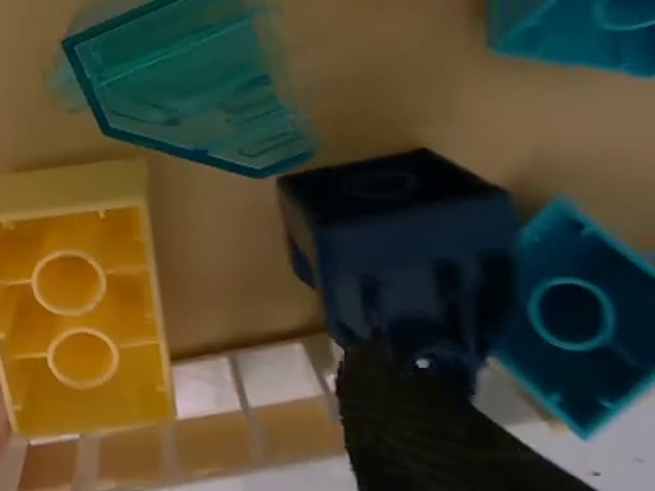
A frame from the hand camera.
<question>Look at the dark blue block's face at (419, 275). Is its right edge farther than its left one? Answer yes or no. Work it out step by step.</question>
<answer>Normal (right, down, forward): x=0.22, y=0.37, z=-0.90
Result: yes</answer>
